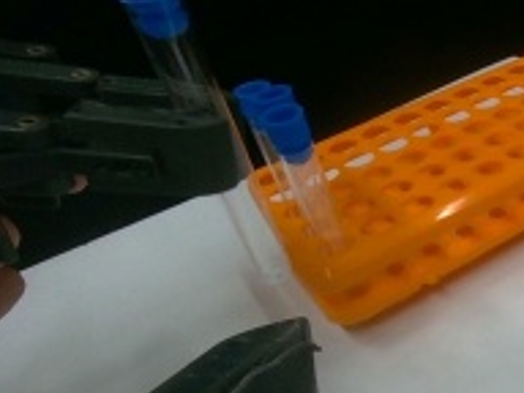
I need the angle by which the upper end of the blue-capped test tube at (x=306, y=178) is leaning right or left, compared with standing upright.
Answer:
right by 2°
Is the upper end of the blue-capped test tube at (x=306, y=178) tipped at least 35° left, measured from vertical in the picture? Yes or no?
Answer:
no
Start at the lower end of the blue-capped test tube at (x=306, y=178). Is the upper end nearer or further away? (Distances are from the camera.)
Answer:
nearer
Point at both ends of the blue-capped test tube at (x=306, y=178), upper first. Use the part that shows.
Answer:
(x=278, y=104) and (x=333, y=247)
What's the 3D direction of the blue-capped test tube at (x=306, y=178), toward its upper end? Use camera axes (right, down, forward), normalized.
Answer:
[-0.31, -0.76, -0.58]
